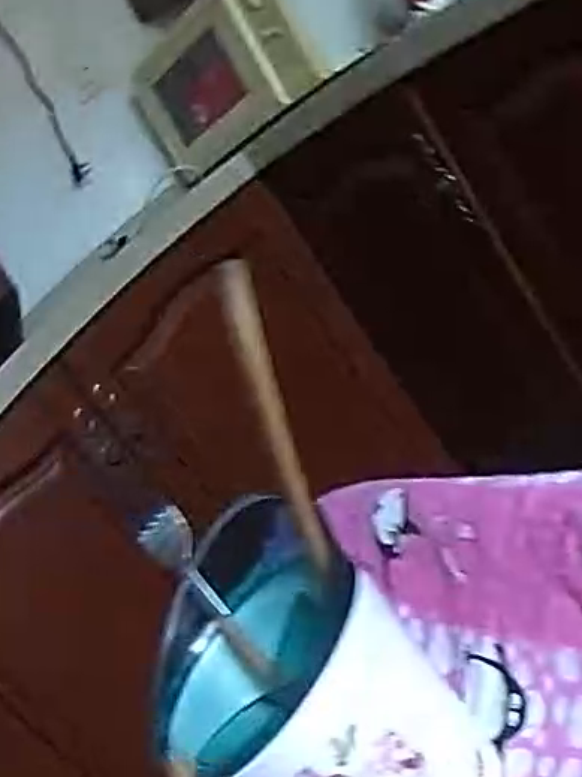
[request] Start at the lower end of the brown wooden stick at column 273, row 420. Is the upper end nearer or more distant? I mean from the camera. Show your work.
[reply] Ends: upper column 228, row 259; lower column 329, row 578
Axis, lower to upper (right, down, forward): [-0.30, -0.90, -0.32]
Result: Nearer
